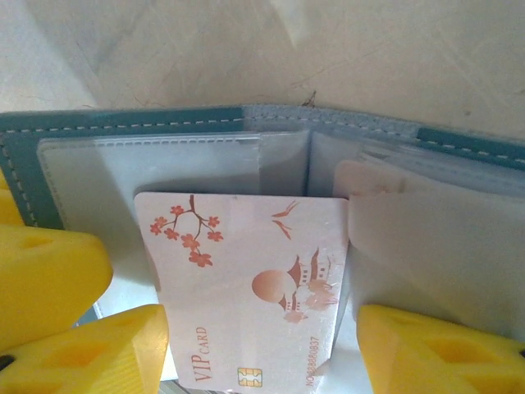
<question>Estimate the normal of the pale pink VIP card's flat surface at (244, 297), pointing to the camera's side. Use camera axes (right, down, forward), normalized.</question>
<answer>x=-0.11, y=0.46, z=-0.88</answer>
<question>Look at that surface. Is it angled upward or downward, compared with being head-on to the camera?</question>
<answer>Downward.</answer>
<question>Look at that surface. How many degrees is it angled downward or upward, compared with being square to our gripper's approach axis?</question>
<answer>Downward by 1°.</answer>
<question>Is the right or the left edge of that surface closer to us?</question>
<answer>The right edge.</answer>
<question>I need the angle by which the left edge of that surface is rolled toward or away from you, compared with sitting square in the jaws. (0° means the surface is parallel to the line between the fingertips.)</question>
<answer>Away from me by 7°.</answer>
